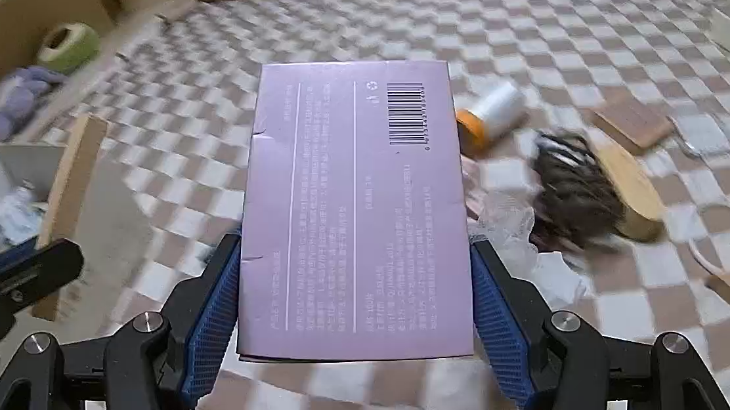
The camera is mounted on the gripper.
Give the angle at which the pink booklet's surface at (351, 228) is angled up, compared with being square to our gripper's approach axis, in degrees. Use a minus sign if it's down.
41
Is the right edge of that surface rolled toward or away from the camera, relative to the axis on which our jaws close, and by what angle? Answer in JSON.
{"direction": "toward", "degrees": 2}
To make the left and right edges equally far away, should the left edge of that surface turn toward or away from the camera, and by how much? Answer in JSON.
{"turn": "toward", "degrees": 3}
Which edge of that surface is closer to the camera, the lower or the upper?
Lower.
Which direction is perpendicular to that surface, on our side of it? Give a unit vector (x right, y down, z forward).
x=-0.02, y=-0.30, z=-0.95
